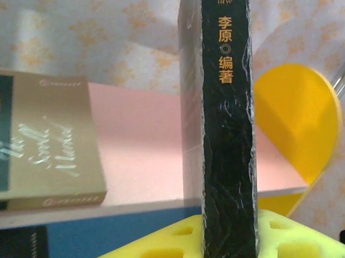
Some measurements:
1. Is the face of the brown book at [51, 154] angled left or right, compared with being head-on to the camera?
Right.
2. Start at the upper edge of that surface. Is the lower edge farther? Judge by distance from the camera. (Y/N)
N
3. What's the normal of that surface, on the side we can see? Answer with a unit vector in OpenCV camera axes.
(0.35, -0.73, -0.58)
